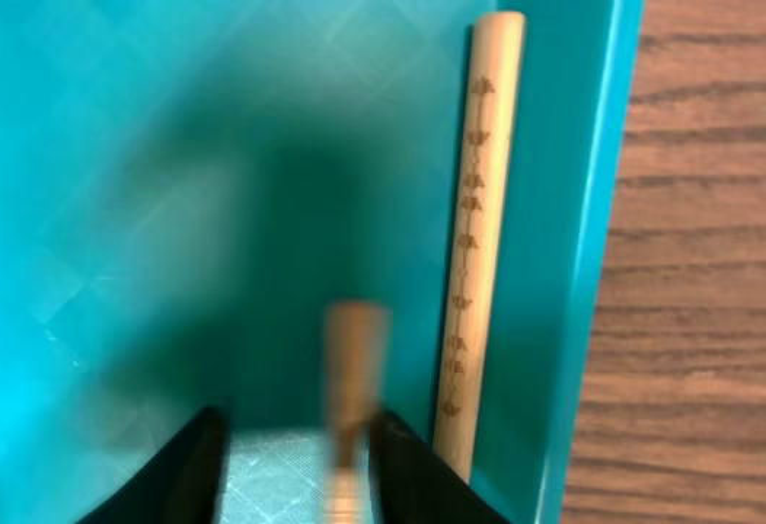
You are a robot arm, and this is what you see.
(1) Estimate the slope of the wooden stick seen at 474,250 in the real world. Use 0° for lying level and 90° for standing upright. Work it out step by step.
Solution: Ends: upper 498,12; lower 450,477
Axis, lower to upper (right, down, forward): x=0.06, y=-0.98, z=-0.19
Up: x=0.19, y=0.20, z=-0.96
Result: 0 degrees.
